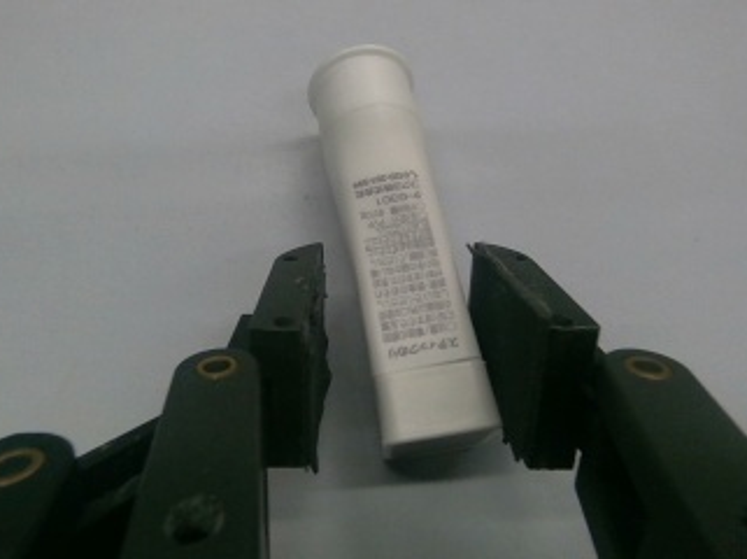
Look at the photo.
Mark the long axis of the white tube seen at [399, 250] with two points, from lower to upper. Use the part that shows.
[446, 448] and [351, 48]
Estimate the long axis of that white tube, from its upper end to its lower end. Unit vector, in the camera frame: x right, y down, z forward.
(0.19, 0.92, -0.34)
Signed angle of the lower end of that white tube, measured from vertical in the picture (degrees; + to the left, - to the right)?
-13
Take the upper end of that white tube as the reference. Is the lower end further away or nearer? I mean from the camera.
nearer
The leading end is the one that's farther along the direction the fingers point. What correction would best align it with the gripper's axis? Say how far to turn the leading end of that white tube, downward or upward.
turn it downward by 51°
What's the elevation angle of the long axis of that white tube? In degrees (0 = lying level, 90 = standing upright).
9°
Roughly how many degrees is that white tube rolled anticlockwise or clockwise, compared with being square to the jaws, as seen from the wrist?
anticlockwise by 13°
